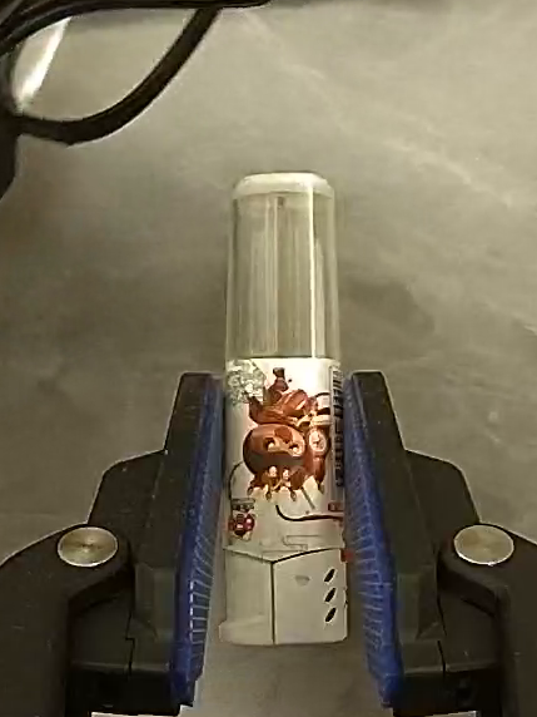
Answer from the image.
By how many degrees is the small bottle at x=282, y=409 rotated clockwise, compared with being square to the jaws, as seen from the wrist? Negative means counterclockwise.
-1
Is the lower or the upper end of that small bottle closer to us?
the lower end
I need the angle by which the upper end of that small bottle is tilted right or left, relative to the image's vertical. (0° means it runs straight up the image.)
left by 1°
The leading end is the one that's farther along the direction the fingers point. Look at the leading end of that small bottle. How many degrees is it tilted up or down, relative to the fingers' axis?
up by 47°
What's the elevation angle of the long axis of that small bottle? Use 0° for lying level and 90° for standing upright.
1°
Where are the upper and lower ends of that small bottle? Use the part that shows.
x=277, y=171 and x=286, y=645
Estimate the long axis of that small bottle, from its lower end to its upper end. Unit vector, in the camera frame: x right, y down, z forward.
x=-0.01, y=-0.96, z=0.28
